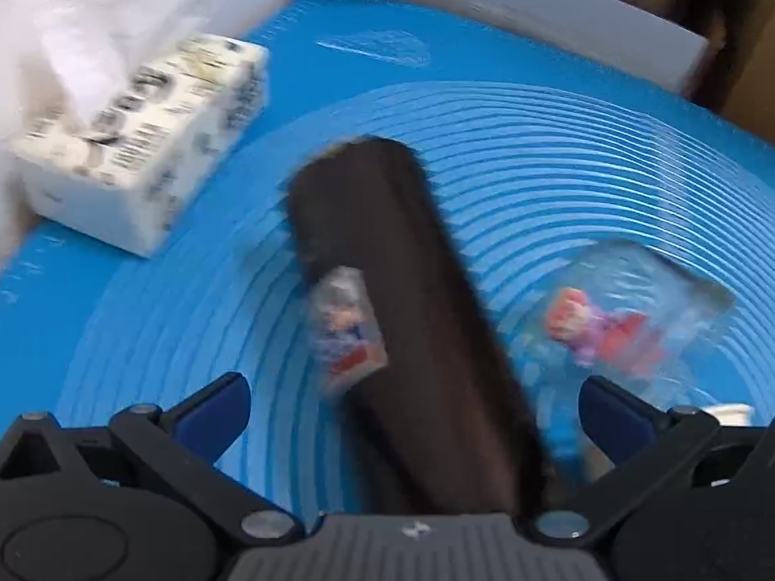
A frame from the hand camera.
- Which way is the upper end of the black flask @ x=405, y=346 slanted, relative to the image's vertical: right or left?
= left
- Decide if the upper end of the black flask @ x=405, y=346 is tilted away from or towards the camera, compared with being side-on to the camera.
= away from the camera
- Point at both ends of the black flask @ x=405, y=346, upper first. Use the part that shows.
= x=328, y=149 and x=488, y=539
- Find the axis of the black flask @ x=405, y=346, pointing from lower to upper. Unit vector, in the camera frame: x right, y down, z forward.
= [-0.33, -0.81, 0.48]
